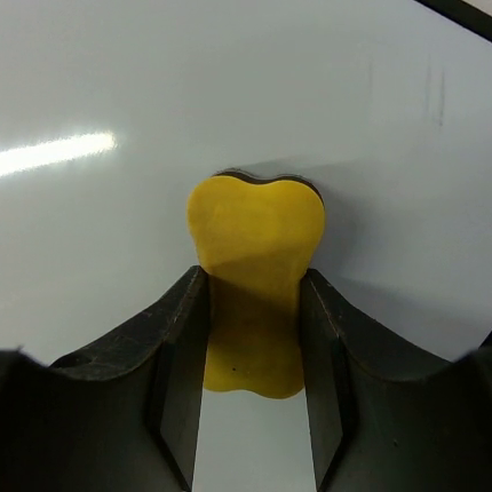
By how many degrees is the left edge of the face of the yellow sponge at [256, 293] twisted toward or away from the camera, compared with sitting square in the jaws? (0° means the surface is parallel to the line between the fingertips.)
6° away from the camera
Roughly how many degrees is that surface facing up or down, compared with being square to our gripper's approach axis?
32° up
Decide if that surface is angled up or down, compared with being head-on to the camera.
down
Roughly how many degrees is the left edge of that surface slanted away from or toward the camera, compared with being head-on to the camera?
6° away from the camera
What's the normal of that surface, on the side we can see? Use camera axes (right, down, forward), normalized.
x=-0.12, y=0.36, z=-0.93
